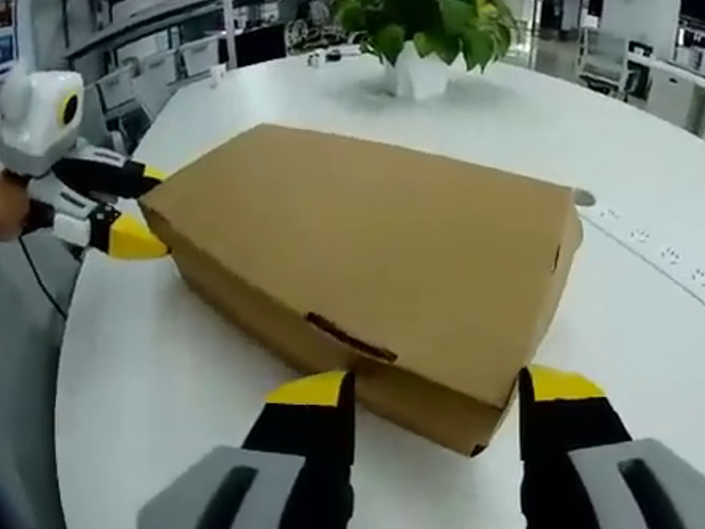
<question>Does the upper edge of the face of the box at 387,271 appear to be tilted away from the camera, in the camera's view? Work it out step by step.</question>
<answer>Normal (right, down, forward): x=-0.17, y=-0.71, z=-0.68
Result: Yes</answer>
